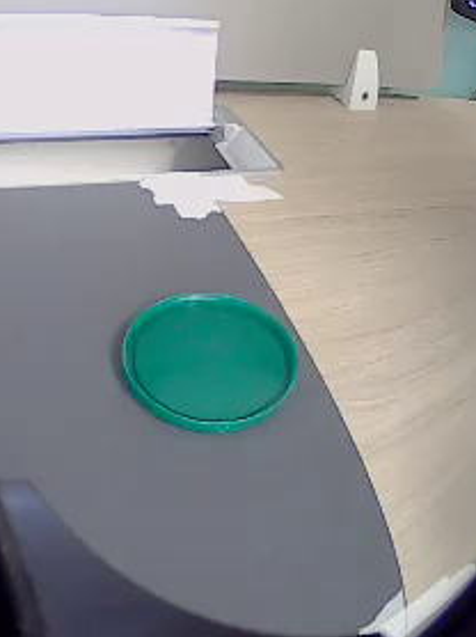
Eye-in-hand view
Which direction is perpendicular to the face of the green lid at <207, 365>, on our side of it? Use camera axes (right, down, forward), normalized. [0.22, -0.72, -0.66]
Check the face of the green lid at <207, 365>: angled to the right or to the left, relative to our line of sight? Right
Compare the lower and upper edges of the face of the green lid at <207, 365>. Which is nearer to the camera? Lower
